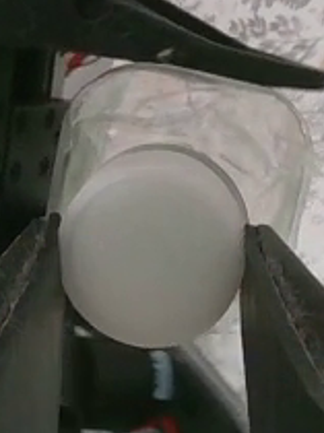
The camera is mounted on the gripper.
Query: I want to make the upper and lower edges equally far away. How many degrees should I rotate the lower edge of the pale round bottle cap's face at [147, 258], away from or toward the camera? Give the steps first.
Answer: Normal (right, down, forward): x=-0.04, y=0.27, z=-0.96
Result: turn it toward the camera by 19°
